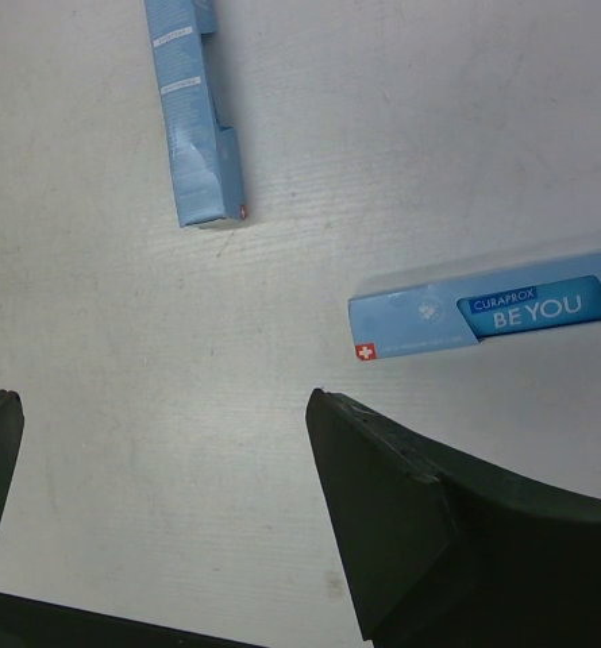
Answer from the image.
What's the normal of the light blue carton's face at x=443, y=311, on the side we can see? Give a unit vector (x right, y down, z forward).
[-0.20, 0.12, -0.97]

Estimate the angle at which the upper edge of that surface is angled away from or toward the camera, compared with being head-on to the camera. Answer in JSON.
{"direction": "toward", "degrees": 6}

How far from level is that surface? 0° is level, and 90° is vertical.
0 degrees

